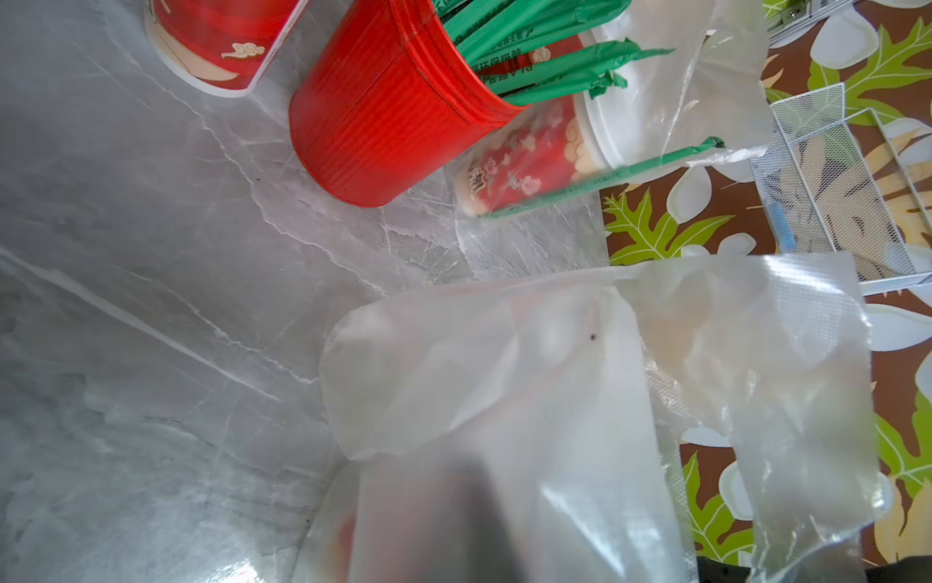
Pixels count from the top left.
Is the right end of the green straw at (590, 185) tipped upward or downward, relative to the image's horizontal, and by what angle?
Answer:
19° upward
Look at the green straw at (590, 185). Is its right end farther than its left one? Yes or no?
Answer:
no
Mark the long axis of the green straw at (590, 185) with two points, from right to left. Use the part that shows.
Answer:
(724, 140) and (488, 219)
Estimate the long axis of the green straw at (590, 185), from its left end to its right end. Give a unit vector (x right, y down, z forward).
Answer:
(0.72, -0.10, -0.69)
